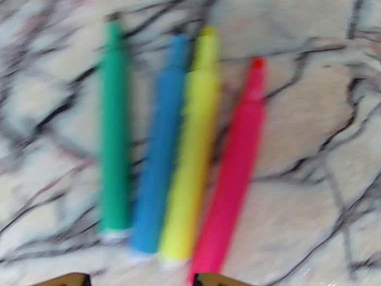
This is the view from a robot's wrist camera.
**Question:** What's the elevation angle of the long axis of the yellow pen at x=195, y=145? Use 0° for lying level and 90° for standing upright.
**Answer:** 2 deg

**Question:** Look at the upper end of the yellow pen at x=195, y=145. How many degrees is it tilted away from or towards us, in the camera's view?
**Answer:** away by 4 deg

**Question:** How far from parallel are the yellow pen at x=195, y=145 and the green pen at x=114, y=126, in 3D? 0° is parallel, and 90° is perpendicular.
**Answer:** 10 deg

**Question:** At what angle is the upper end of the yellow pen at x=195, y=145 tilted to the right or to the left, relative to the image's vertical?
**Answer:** right by 8 deg

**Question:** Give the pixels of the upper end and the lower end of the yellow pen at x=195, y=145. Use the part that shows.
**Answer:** x=208, y=26 and x=176, y=262

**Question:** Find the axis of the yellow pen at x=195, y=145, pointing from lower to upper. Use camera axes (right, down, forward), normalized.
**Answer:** (0.13, -0.99, 0.07)

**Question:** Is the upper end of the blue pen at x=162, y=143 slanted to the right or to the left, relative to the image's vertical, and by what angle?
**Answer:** right by 10 deg

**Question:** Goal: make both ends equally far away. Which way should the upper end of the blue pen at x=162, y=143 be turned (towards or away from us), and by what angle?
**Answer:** turn it towards us by 2 deg

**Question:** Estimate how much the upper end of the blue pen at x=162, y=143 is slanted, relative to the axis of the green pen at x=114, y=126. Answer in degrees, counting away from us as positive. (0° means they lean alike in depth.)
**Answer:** -3

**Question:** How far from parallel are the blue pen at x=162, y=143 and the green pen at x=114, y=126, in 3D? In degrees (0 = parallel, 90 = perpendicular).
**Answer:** 12 deg

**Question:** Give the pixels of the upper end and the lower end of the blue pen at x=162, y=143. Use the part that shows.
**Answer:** x=180, y=32 and x=141, y=252

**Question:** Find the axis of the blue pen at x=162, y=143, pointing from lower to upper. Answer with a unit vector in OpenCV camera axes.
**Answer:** (0.16, -0.99, 0.05)

